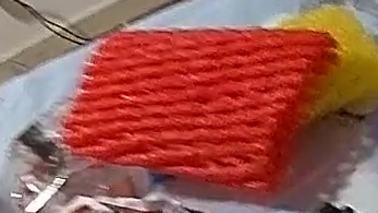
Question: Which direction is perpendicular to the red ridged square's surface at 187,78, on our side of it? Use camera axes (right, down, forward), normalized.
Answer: (-0.37, -0.49, -0.79)

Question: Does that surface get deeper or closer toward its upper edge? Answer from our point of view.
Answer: Deeper.

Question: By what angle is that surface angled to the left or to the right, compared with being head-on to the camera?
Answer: To the left by 26 degrees.

